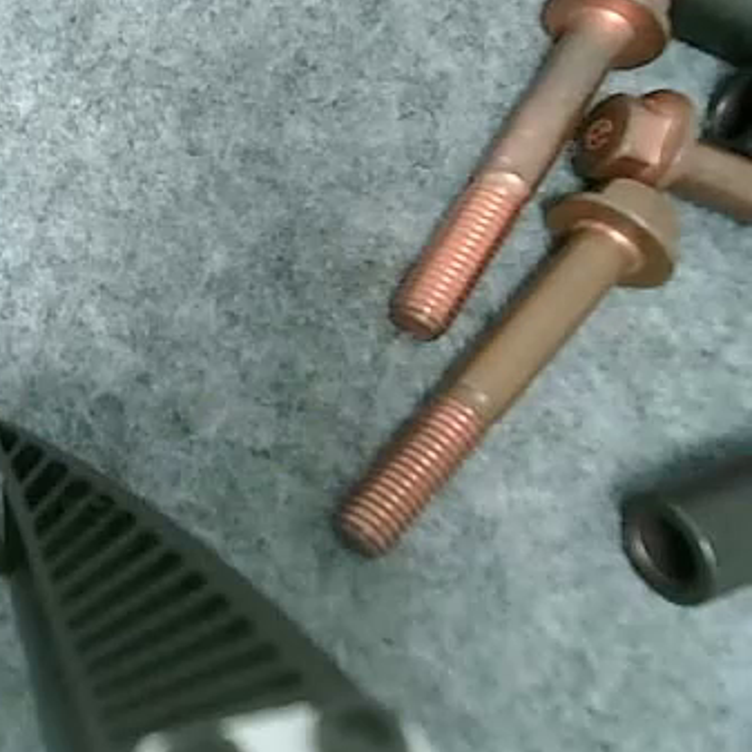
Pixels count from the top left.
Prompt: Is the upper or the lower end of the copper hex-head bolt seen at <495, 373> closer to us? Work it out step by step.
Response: Ends: upper <651, 187>; lower <350, 545>
Axis, lower to upper (right, down, forward): x=0.60, y=-0.72, z=0.34
Result: the lower end

